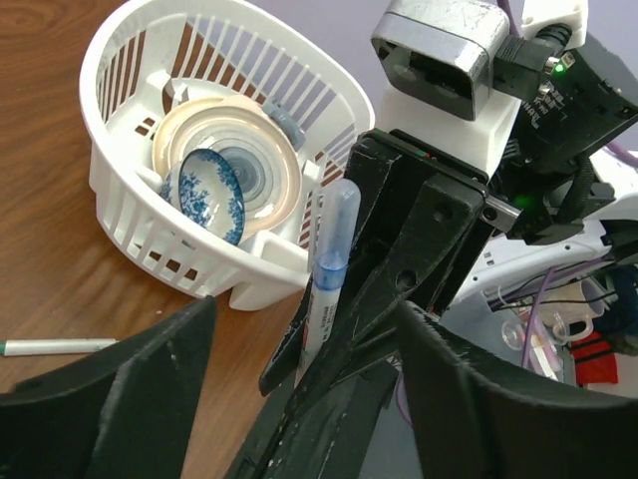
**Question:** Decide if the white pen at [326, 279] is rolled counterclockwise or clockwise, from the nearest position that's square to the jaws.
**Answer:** clockwise

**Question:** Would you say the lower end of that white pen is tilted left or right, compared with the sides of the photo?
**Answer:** left

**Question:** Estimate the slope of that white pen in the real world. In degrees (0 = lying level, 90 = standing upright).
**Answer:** 61 deg

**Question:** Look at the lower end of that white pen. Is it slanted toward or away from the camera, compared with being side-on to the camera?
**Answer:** away

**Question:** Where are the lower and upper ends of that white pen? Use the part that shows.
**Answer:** [303, 383] and [349, 179]

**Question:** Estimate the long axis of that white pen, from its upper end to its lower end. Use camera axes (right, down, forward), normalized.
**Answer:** x=-0.14, y=0.75, z=0.64

